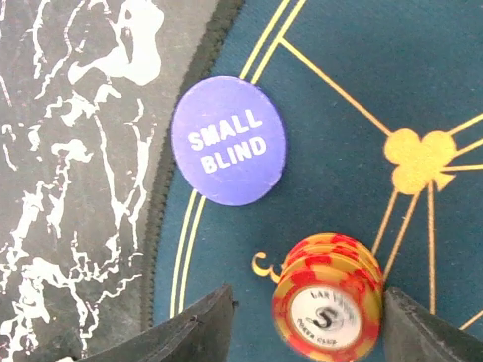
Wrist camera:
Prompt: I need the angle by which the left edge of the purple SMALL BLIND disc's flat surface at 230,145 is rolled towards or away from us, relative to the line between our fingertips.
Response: 16° away

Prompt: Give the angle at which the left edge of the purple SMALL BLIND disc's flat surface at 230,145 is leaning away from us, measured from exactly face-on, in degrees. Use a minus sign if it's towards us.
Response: 28

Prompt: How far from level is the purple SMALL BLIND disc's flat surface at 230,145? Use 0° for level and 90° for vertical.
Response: 4°

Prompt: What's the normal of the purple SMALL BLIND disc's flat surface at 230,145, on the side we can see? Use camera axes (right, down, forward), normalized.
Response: x=-0.44, y=0.18, z=-0.88

